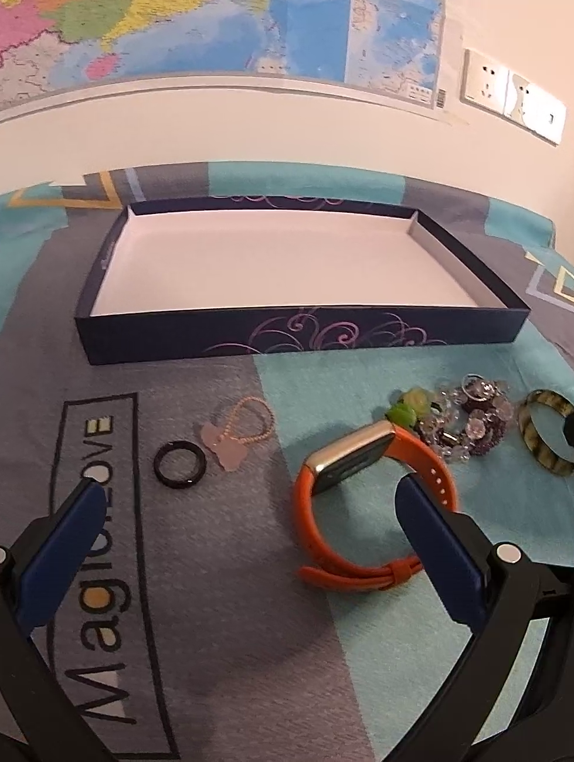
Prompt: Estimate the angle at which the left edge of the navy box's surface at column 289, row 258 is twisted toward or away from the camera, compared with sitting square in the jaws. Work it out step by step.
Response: Normal (right, down, forward): (0.13, -0.67, -0.73)
Line between the fingertips: (0.99, 0.01, 0.12)
Result: Toward the camera by 2°

